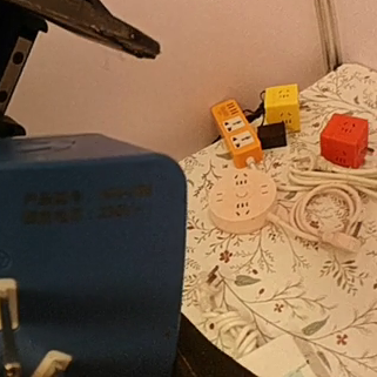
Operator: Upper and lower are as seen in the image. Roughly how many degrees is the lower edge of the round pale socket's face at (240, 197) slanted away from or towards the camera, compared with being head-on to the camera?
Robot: 45° towards the camera
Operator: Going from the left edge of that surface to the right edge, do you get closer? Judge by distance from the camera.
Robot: Yes
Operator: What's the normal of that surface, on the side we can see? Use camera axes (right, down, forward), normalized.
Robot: (-0.22, -0.72, -0.66)
